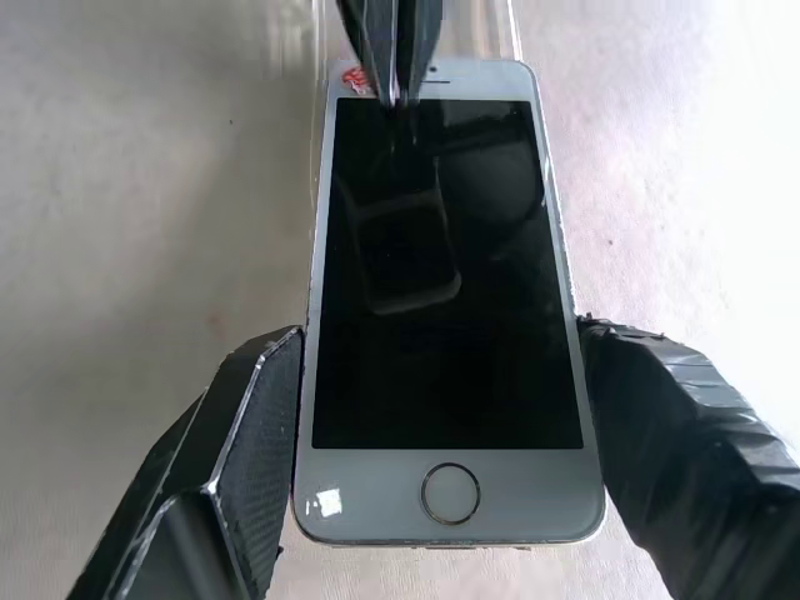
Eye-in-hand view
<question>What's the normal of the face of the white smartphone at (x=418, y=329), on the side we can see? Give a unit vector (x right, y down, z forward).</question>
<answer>[0.03, -0.40, -0.91]</answer>
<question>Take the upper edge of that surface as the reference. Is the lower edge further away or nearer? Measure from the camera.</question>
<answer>Nearer</answer>
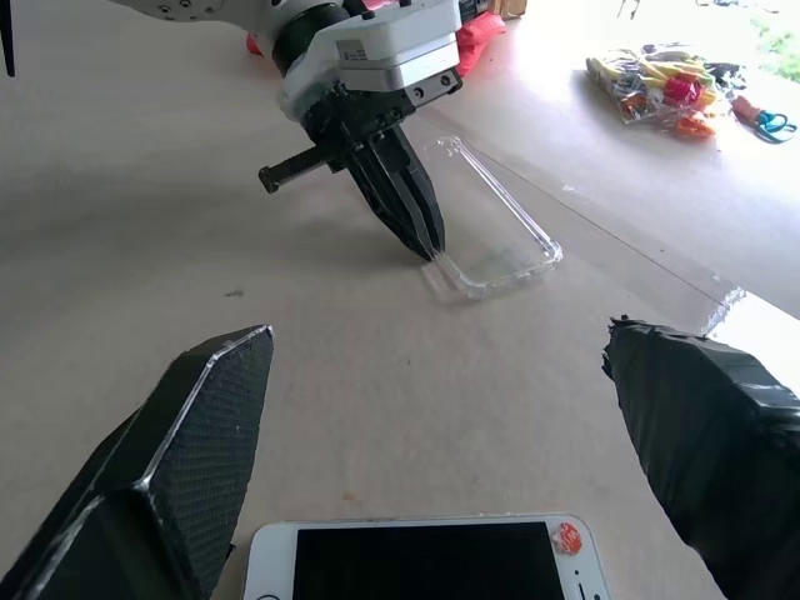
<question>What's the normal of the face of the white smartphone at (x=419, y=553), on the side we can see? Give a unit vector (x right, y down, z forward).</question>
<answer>[0.04, -0.69, -0.72]</answer>
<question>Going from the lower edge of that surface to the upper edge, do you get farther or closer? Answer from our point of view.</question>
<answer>Farther</answer>
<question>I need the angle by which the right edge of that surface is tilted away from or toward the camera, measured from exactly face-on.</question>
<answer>4° away</answer>
